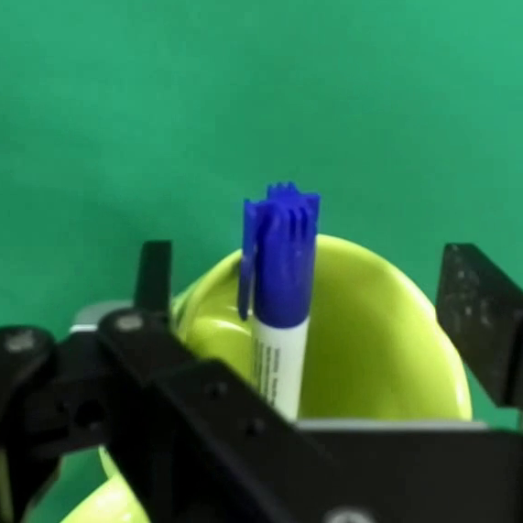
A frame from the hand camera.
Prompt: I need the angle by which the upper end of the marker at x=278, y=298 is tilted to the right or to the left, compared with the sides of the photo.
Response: 0 degrees.

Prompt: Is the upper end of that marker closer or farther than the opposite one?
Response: Closer.

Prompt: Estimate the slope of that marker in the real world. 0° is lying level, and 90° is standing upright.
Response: 47 degrees.

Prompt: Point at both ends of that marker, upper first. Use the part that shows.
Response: x=278, y=183 and x=278, y=419

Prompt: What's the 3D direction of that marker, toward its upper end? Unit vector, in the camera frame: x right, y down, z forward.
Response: [-0.01, -0.81, -0.59]

